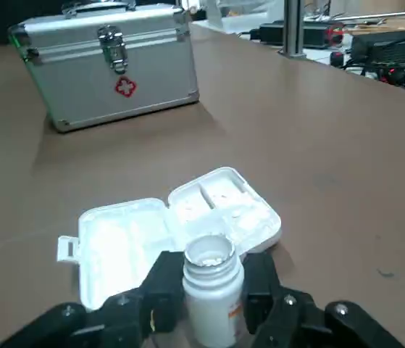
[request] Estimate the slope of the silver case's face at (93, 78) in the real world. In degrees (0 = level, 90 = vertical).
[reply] 90 degrees
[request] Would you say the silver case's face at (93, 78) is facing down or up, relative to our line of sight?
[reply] down
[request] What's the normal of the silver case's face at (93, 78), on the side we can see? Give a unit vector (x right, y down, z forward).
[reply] x=0.31, y=0.51, z=-0.80
